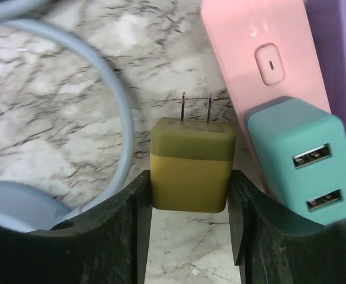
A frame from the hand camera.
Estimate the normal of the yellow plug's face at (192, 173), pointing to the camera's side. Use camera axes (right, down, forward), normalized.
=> [-0.12, 0.32, -0.94]
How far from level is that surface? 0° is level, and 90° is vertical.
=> 2 degrees.
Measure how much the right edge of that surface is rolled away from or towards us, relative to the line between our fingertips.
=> Towards by 1 degree.
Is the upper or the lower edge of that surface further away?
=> Lower.
